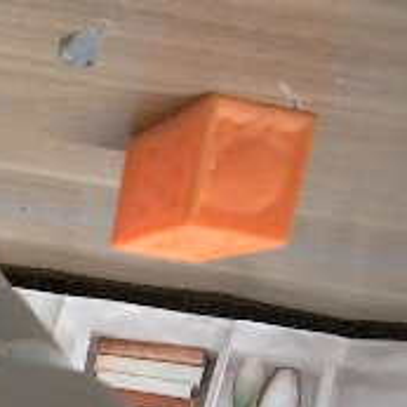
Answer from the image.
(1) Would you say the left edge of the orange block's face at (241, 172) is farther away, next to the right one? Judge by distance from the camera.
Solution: No
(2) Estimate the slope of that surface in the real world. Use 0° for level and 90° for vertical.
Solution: 90°
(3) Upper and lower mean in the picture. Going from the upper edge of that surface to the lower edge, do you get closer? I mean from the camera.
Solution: Yes
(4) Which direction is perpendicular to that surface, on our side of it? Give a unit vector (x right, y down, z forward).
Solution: (0.65, -0.14, -0.75)
